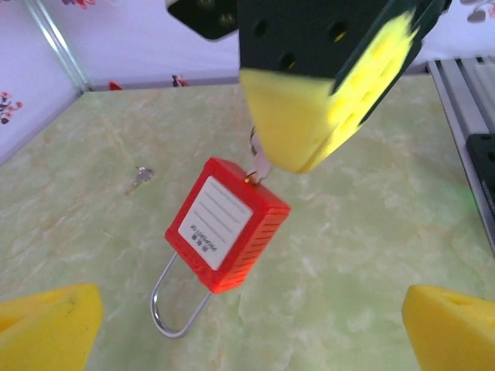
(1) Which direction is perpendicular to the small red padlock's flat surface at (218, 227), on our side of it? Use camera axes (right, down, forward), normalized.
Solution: (-0.52, -0.13, -0.84)
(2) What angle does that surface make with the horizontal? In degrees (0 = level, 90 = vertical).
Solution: 40 degrees
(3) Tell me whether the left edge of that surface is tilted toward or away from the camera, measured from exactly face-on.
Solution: away
